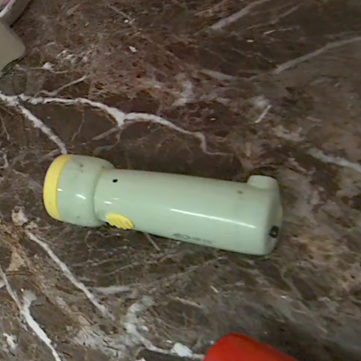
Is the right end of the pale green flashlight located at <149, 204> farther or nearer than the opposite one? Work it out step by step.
Ends: right <280, 227>; left <44, 185>
Axis, left to right (right, down, forward): x=0.96, y=0.14, z=-0.26
Result: Nearer
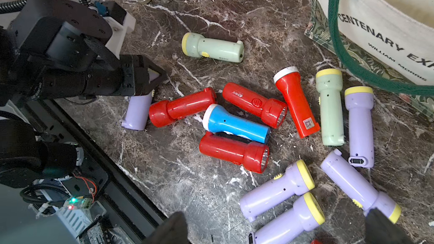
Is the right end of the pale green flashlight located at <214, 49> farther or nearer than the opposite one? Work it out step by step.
Ends: right <243, 54>; left <181, 42>
Axis, left to right (right, down, forward): x=0.91, y=0.22, z=-0.35
Result: Nearer
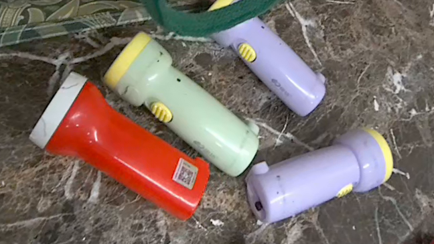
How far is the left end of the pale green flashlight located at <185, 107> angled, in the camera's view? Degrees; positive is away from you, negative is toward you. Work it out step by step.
Ends: left <121, 51>; right <249, 164>
Axis, right to left (right, down, forward): x=-0.76, y=-0.61, z=-0.22
Result: -9
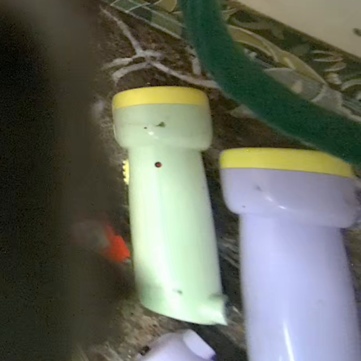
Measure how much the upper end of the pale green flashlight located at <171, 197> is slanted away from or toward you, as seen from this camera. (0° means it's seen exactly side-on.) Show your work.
Ends: upper <165, 86>; lower <177, 319>
Axis, lower to upper (right, down, forward): x=0.03, y=-1.00, z=0.04
Result: 0 degrees
